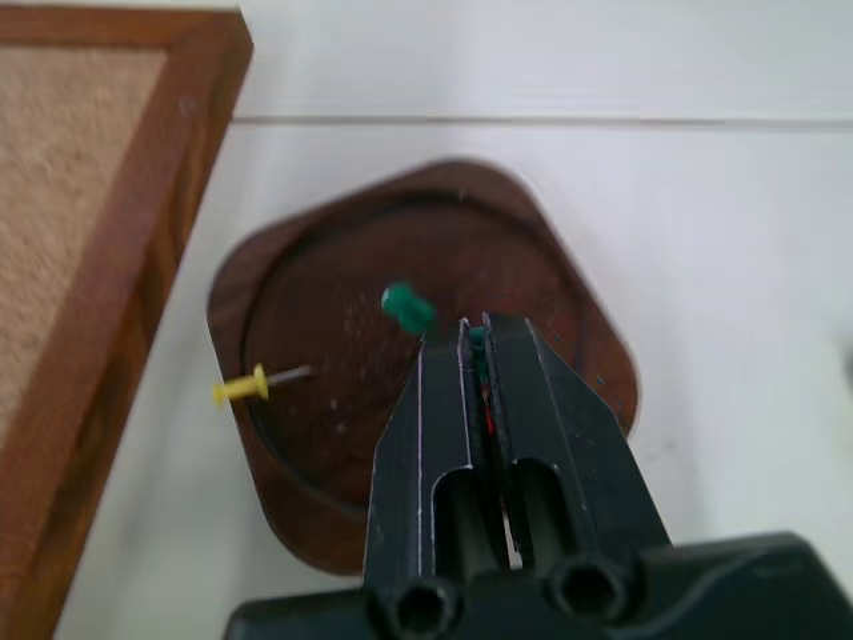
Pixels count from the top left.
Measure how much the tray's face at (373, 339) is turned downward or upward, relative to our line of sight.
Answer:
Up by 21°
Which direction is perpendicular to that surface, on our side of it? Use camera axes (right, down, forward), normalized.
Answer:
[0.04, -0.40, -0.92]
